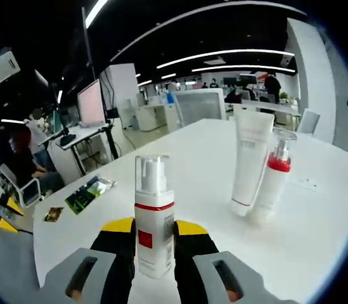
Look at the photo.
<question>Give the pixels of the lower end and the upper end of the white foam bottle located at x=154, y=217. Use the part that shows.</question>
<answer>x=156, y=278 and x=151, y=155</answer>
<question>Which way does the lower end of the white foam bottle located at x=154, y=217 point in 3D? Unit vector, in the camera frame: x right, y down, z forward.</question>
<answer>(0.05, 0.99, -0.10)</answer>
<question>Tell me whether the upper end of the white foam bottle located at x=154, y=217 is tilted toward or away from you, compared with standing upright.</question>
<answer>Away.</answer>
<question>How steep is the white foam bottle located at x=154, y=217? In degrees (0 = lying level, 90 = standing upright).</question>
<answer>60°.</answer>
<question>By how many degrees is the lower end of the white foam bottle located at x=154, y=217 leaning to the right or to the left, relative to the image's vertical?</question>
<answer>Right by 2°.</answer>
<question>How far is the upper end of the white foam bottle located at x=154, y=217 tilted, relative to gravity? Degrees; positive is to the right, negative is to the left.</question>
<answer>16</answer>
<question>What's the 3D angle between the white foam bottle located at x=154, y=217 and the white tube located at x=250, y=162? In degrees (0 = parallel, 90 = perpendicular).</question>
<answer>26°.</answer>
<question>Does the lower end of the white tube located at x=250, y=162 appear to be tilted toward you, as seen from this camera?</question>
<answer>Nope.</answer>
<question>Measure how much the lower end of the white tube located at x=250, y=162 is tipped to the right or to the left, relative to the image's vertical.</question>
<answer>Left by 8°.</answer>
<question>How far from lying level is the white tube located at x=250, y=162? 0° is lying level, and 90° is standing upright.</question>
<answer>85°.</answer>
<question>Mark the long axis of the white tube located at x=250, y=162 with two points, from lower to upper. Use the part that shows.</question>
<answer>x=238, y=214 and x=253, y=107</answer>
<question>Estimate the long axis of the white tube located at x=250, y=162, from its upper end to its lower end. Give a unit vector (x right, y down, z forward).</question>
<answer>(0.10, 0.94, 0.34)</answer>
